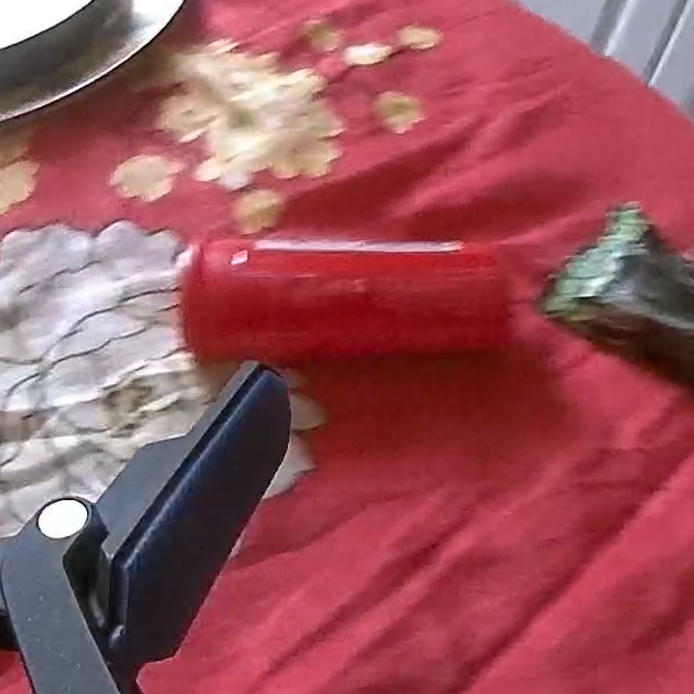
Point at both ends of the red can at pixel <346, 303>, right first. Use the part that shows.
<514, 296> and <179, 305>
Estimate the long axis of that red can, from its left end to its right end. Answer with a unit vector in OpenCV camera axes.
[0.99, -0.06, 0.13]
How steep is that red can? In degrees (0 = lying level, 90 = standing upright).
1°
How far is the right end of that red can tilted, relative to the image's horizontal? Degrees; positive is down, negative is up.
-2
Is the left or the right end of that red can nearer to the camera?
left
